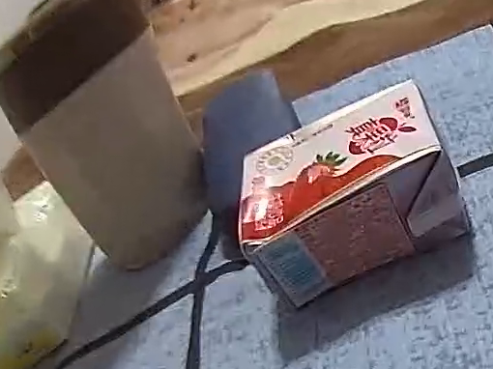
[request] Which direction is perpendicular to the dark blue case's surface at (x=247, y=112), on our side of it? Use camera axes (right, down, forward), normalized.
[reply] [-0.44, -0.76, -0.47]
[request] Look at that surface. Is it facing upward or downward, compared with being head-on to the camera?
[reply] Up.
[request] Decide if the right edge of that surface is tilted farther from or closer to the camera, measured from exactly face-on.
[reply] Closer.
